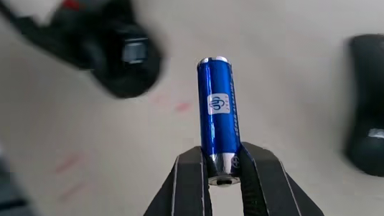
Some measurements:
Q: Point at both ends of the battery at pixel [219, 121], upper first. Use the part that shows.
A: [214, 57] and [224, 185]
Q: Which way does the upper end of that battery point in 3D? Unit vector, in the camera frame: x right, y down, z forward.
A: (-0.03, -0.85, 0.52)
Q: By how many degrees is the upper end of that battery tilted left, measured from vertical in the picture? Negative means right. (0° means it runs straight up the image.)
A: 5
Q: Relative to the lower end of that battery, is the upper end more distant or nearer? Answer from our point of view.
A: more distant
